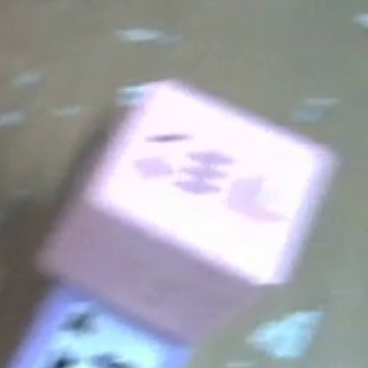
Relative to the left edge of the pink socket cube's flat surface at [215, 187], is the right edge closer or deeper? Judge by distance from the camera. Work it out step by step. Normal (right, down, forward): (0.36, -0.48, -0.80)
Result: Deeper
